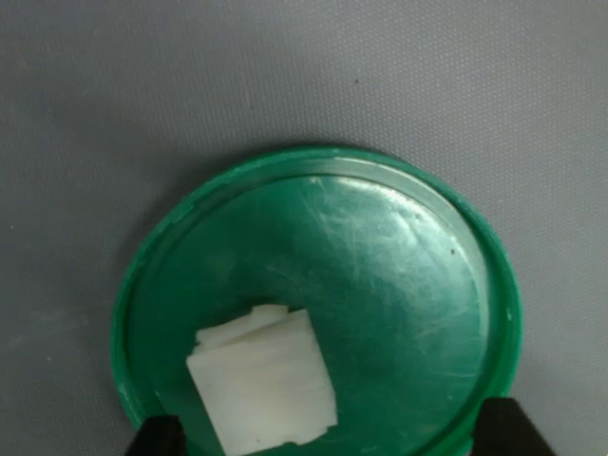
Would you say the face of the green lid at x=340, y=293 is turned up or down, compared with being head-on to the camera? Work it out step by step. Normal (right, down, forward): x=0.07, y=0.29, z=-0.95
Result: Down.
